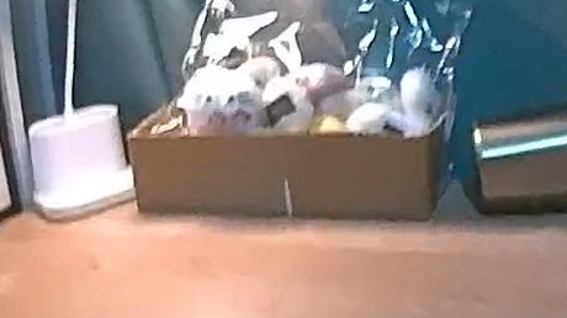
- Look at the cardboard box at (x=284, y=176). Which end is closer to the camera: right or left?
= right
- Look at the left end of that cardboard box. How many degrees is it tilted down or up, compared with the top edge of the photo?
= 2 degrees up
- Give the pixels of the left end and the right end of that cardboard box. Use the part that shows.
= (x=125, y=173) and (x=444, y=183)
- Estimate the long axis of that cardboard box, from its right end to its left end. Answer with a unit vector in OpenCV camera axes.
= (-0.93, -0.04, 0.38)
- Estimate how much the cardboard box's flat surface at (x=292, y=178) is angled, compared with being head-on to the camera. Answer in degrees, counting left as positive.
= 22
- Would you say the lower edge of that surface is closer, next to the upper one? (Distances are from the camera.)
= no
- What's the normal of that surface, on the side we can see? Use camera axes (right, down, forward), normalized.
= (-0.37, 0.33, -0.87)
